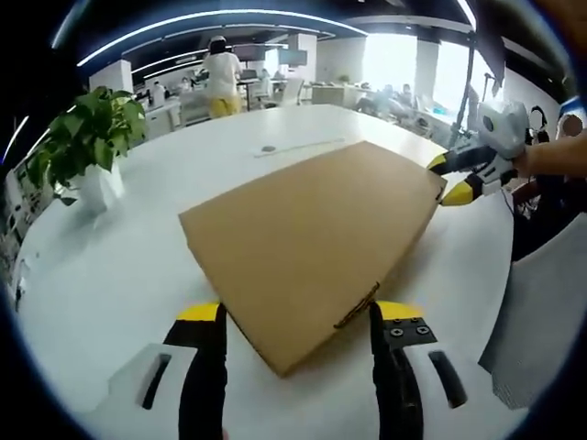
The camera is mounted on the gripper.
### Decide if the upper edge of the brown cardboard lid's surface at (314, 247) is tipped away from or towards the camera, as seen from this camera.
Away.

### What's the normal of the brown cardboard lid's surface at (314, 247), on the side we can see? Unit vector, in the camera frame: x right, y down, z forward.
(0.01, -0.72, -0.70)

